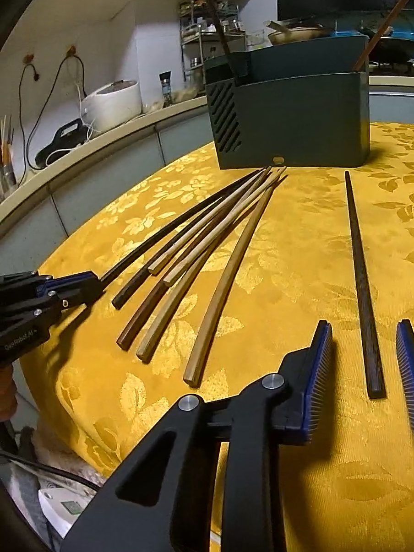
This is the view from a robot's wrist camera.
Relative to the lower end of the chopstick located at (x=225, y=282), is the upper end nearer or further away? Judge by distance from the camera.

Further away.

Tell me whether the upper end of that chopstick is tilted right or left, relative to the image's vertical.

Right.

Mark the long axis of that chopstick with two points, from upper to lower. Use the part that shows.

(x=274, y=182) and (x=189, y=386)

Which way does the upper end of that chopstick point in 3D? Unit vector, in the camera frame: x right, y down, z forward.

[0.35, -0.65, 0.68]

